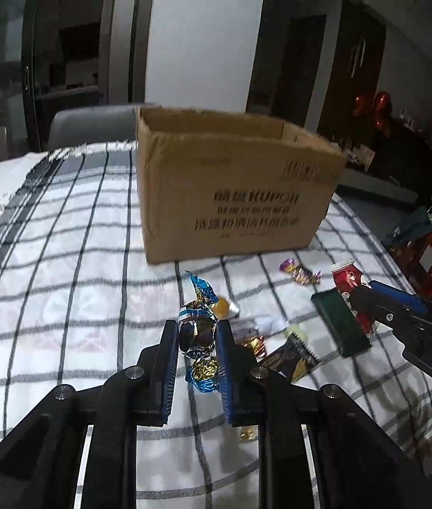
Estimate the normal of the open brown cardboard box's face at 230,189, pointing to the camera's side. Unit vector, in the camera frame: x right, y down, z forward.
[0.29, 0.70, -0.65]
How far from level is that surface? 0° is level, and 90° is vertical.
89 degrees
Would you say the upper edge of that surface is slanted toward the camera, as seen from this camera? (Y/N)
Y
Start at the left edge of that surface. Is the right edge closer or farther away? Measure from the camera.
farther away
